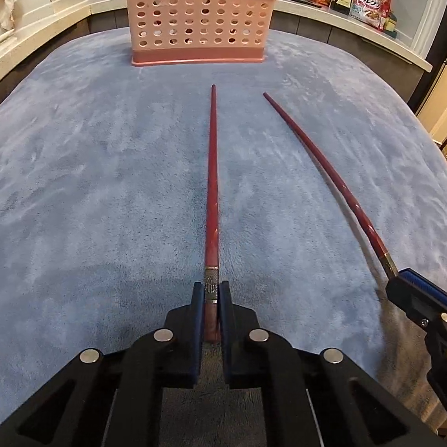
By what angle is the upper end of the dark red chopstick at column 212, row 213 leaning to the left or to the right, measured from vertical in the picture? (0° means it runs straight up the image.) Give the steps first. Ends: upper column 213, row 84; lower column 211, row 342
Result: 0°
